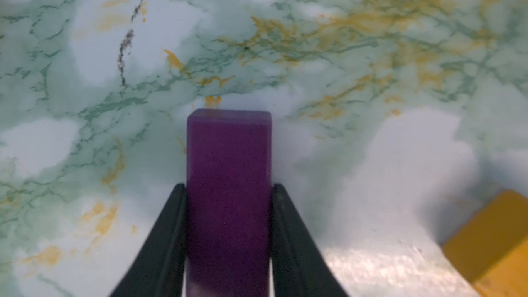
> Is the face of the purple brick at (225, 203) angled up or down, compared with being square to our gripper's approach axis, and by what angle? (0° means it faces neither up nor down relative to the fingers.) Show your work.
Normal (right, down, forward): [0.05, 0.30, -0.95]
Fingers: [-0.12, -0.72, 0.68]
Result: 29 deg up.
